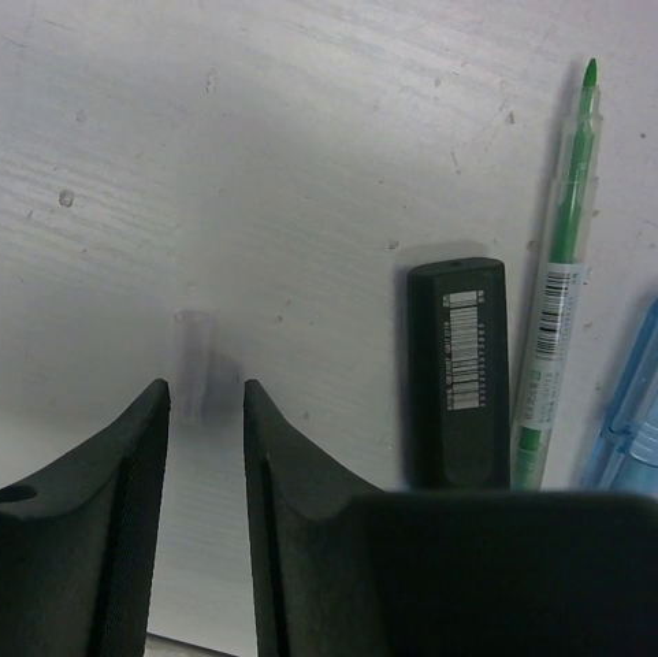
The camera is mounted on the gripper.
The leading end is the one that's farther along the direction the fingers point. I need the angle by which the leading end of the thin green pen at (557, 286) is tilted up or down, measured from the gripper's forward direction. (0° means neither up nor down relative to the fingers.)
61 deg up
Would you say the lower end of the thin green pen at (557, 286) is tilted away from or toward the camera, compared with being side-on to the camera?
Away
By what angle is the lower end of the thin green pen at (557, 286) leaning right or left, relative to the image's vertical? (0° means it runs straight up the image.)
10 deg left
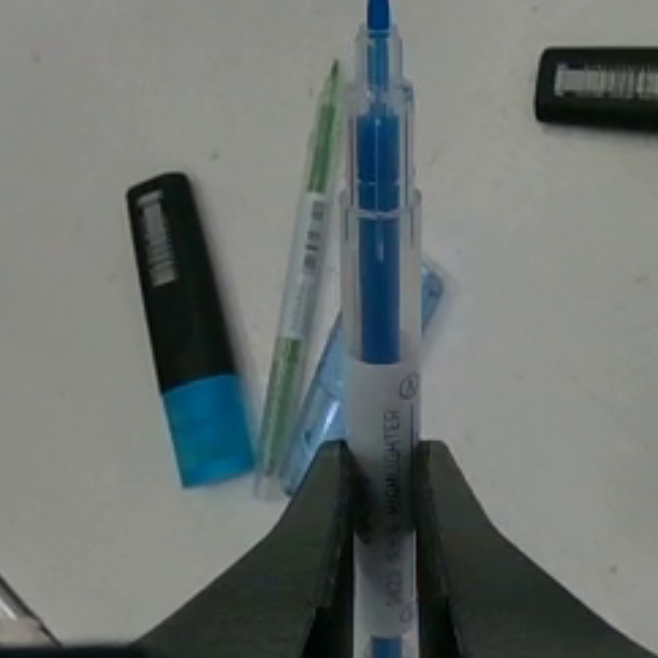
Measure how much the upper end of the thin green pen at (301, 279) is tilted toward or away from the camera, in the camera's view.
7 deg away
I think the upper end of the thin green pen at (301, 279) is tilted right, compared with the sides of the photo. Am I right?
Yep
